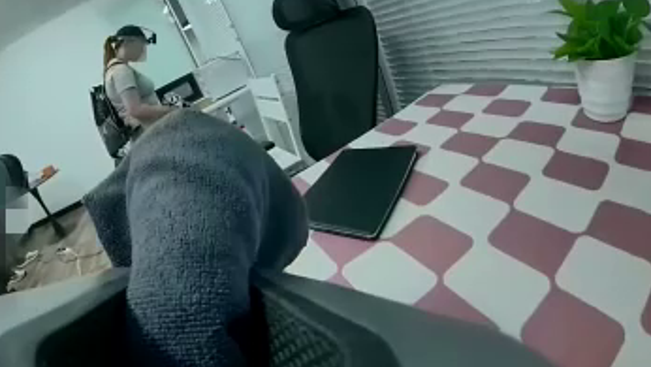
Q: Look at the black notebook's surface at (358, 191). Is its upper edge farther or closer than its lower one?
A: Farther.
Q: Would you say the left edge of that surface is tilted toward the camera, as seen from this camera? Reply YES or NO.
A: NO
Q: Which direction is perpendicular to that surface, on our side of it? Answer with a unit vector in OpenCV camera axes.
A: [-0.25, -0.81, -0.53]
